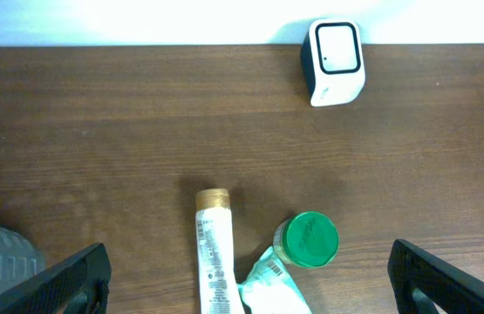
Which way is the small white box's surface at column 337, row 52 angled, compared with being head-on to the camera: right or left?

Right.

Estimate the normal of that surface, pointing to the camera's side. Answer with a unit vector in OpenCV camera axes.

[0.11, -0.05, -0.99]

